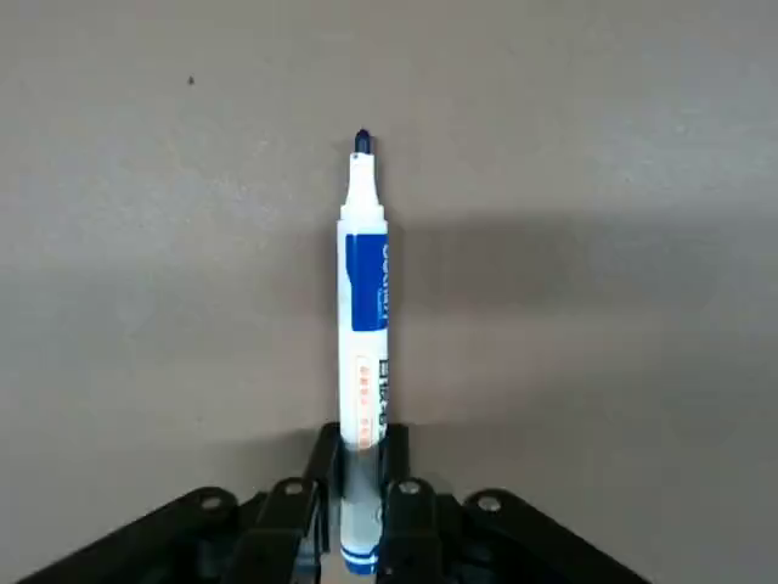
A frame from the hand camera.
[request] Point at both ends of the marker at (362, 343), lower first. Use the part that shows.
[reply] (362, 573) and (362, 129)
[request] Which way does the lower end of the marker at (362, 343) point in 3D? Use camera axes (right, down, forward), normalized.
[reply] [-0.01, 1.00, 0.10]
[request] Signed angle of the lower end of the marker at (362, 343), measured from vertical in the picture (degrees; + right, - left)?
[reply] 0
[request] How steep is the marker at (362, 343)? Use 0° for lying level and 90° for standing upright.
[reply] 1 degree.
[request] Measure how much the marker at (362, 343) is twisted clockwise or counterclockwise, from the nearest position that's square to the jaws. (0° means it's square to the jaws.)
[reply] 1 degree clockwise.
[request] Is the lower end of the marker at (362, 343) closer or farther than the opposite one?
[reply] Farther.
